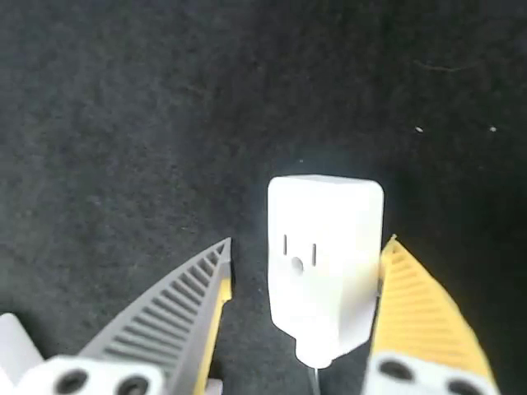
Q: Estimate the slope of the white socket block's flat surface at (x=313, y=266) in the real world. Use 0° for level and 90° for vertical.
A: 26°
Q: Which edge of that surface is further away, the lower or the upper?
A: the lower edge
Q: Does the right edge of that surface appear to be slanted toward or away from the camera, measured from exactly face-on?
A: toward the camera
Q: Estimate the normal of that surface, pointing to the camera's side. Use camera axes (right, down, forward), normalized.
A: x=-0.57, y=0.11, z=-0.82
